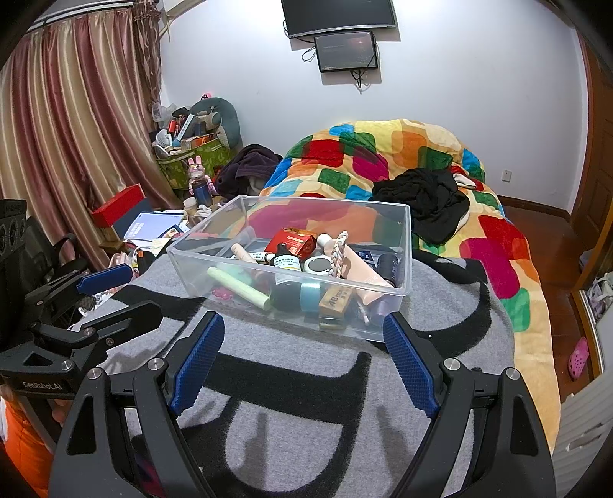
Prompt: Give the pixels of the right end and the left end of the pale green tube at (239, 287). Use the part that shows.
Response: (271, 306) and (208, 268)

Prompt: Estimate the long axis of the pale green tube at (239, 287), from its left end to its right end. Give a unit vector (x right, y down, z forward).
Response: (0.87, 0.49, 0.00)

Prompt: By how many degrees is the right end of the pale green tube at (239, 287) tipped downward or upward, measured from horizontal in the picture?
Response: Down by 31°

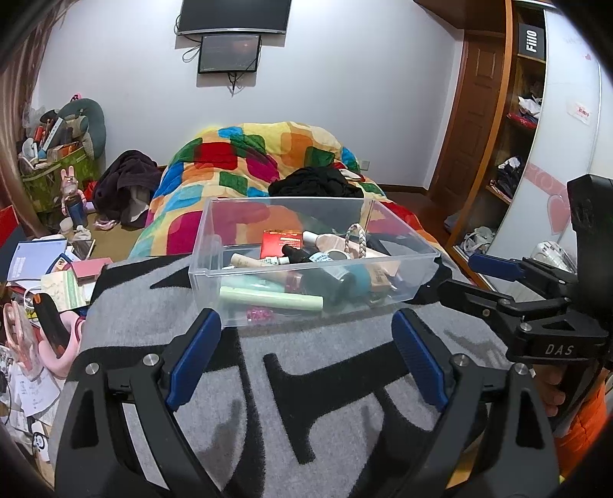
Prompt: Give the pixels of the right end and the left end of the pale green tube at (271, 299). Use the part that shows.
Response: (323, 305) and (219, 292)

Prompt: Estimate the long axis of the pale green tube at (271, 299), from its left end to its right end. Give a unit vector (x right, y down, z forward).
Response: (0.86, 0.20, 0.47)

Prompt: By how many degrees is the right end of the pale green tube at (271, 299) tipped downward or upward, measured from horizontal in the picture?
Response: Down by 7°

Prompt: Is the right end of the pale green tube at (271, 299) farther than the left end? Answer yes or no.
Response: Yes

